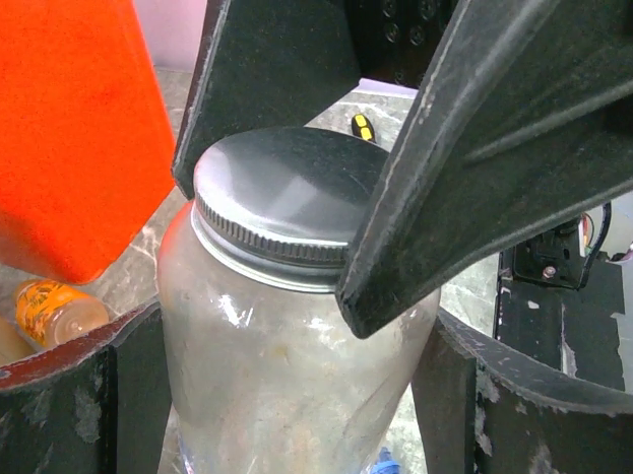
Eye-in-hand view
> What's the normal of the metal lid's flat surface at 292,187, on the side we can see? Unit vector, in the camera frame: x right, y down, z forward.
x=0.11, y=-0.79, z=-0.61
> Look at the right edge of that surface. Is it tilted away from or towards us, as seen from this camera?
Away from us.
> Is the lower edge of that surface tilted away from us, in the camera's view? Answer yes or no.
No.
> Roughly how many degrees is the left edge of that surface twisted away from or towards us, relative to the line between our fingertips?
Towards us by 6 degrees.
